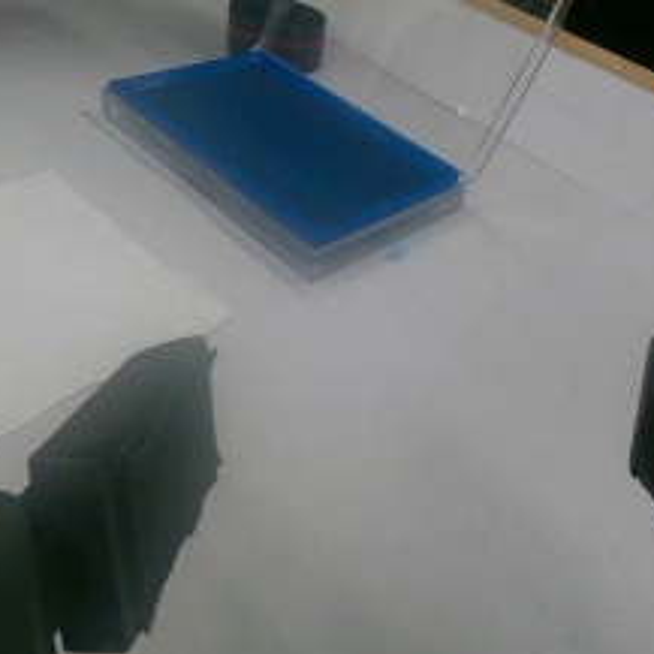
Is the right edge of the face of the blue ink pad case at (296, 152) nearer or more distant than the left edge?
More distant
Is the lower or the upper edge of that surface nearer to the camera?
Lower
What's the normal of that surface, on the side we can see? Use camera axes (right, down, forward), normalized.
[0.11, -0.71, -0.69]
